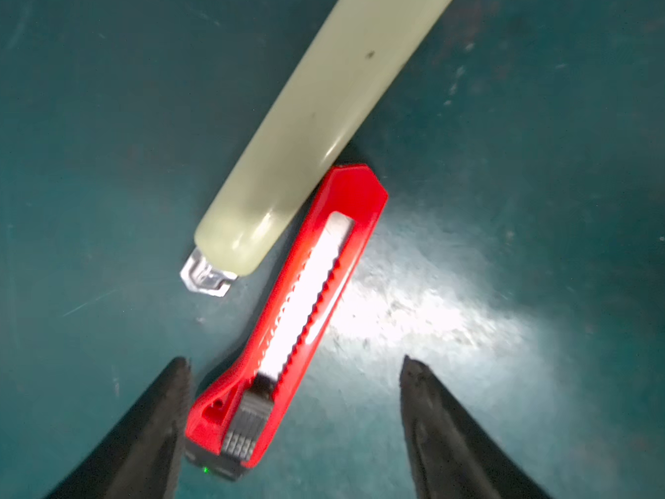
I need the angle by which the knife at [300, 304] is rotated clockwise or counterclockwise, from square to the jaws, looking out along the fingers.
clockwise by 26°

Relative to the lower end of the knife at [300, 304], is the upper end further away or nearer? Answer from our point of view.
nearer

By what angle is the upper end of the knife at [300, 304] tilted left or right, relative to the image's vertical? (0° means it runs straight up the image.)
right by 27°

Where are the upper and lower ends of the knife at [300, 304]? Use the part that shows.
[369, 167] and [211, 478]

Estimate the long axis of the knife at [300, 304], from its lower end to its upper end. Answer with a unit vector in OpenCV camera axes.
x=0.46, y=-0.83, z=-0.33

